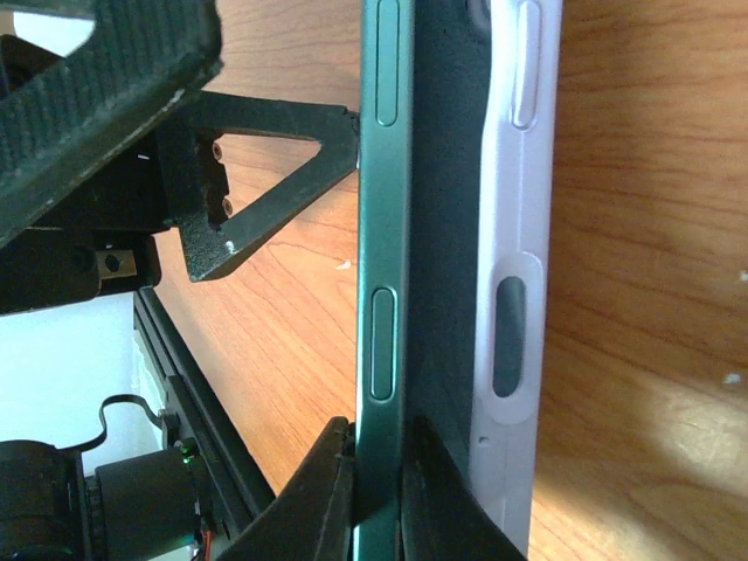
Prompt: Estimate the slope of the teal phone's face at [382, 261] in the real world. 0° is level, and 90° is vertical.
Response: 48°

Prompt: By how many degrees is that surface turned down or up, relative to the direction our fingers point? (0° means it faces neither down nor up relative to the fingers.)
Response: 25° up

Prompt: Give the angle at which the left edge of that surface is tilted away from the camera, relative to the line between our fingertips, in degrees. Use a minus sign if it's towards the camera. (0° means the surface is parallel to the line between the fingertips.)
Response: 4

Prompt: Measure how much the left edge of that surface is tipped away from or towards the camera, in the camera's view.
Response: 5° away

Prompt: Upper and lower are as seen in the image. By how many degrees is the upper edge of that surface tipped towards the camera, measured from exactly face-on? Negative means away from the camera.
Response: 1

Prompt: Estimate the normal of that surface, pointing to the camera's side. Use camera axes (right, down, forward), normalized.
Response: [-0.10, 0.06, -0.99]

